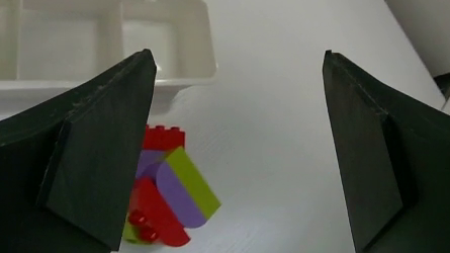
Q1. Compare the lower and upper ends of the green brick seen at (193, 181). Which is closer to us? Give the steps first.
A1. Ends: upper (171, 151); lower (215, 212)
Axis, lower to upper (right, down, forward): (-0.59, -0.78, -0.19)
Result: upper

